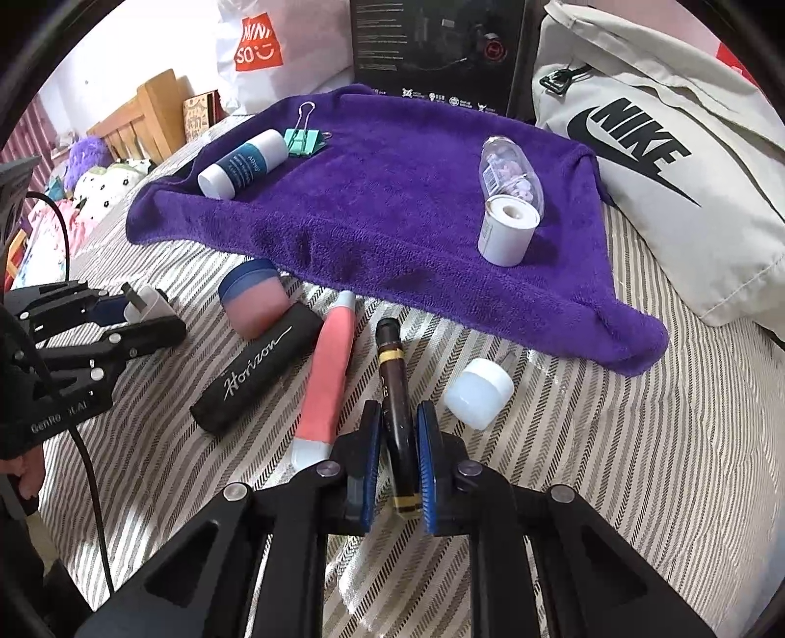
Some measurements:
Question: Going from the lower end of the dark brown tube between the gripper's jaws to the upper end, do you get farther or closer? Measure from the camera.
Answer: farther

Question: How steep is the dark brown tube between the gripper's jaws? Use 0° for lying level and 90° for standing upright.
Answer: 2 degrees

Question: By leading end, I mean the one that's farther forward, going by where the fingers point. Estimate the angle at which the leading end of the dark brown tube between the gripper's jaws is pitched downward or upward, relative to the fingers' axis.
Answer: up by 44 degrees

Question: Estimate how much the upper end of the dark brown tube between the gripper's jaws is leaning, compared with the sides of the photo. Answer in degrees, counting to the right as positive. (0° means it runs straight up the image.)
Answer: -7

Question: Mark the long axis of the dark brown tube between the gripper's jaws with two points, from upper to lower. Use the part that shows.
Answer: (x=386, y=318) and (x=411, y=517)

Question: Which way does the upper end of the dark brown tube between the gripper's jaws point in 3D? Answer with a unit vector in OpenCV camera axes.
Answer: [-0.11, -0.83, 0.55]

